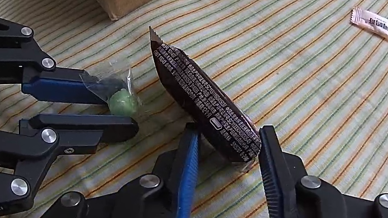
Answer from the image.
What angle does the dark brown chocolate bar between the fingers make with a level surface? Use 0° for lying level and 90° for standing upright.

0 degrees

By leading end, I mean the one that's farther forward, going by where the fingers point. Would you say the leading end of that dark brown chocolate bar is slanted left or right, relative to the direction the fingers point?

Left

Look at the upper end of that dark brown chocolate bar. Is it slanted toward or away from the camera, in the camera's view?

Away from the camera

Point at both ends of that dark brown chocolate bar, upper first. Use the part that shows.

146,31 and 255,160

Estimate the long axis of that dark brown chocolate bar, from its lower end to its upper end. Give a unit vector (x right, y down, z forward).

[-0.58, -0.72, 0.37]

